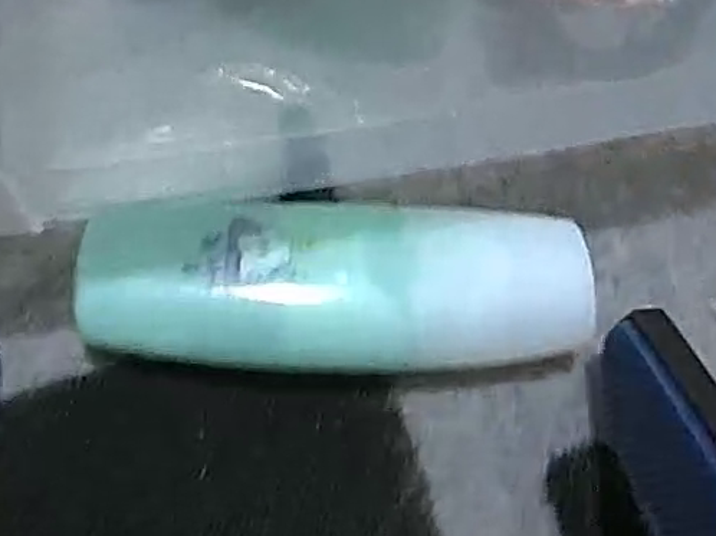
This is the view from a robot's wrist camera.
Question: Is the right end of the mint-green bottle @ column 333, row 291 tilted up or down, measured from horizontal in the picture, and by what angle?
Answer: 1 deg down

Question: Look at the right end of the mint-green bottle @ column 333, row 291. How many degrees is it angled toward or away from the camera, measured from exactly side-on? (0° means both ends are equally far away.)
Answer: 5 deg away from the camera

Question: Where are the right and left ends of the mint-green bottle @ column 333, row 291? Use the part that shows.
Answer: column 594, row 289 and column 72, row 281

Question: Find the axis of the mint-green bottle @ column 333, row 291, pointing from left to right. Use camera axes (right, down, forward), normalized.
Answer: (0.99, 0.02, 0.11)

